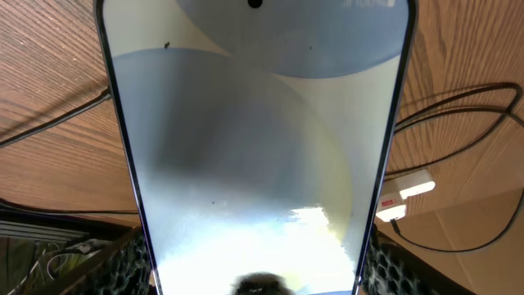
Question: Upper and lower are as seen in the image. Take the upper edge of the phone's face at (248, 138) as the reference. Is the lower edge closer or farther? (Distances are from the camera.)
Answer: Farther.

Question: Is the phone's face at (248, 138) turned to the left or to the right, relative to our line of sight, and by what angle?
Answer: 3° left.

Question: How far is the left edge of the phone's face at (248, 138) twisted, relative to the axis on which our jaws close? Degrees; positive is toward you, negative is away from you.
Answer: 0

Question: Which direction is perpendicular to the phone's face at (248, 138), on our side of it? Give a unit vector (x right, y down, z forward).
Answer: x=-0.01, y=0.39, z=-0.92

